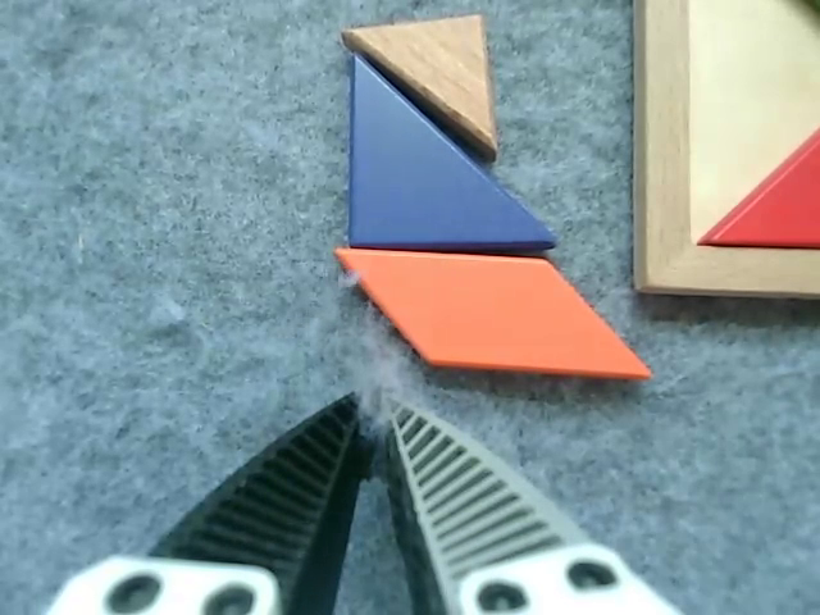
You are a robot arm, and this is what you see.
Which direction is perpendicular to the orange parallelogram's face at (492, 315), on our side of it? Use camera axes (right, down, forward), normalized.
x=-0.05, y=-0.14, z=-0.99
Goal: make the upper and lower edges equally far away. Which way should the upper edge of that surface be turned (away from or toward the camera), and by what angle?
Turn it 7° toward the camera
